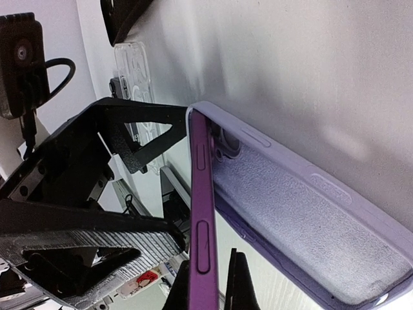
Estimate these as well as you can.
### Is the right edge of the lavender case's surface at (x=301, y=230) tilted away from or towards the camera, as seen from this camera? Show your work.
Normal (right, down, forward): (-0.79, 0.37, -0.49)
Result: Towards.

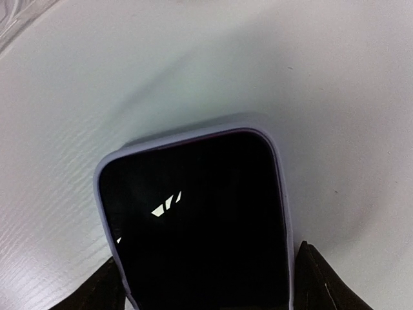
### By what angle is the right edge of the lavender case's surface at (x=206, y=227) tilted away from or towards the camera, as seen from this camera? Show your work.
Normal (right, down, forward): (0.04, 0.03, -1.00)
Result: 2 deg away.

